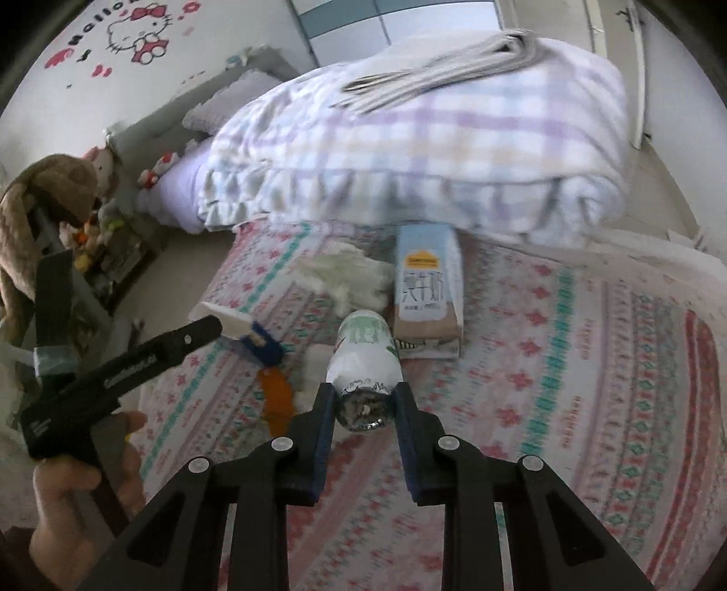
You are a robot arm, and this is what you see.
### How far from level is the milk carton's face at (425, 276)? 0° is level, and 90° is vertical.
4 deg

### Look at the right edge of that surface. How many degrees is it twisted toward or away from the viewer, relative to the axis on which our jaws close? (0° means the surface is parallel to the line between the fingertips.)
Toward by 12 deg

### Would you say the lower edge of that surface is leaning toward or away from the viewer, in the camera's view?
Toward

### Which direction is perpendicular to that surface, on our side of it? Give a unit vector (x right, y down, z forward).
(-0.22, -0.63, -0.74)

